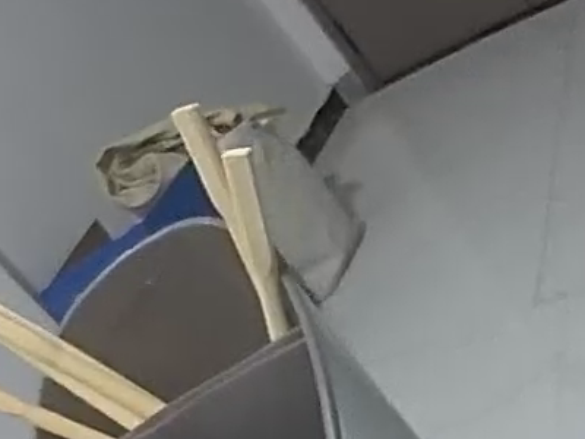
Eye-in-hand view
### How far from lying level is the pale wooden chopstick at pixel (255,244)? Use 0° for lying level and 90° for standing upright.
65°

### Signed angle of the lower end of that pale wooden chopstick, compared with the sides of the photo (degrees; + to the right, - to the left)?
15

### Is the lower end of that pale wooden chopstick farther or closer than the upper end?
farther

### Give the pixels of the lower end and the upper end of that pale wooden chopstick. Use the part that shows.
(280,339) and (231,149)

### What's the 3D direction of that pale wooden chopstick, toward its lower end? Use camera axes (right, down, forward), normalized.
x=0.21, y=0.90, z=0.37

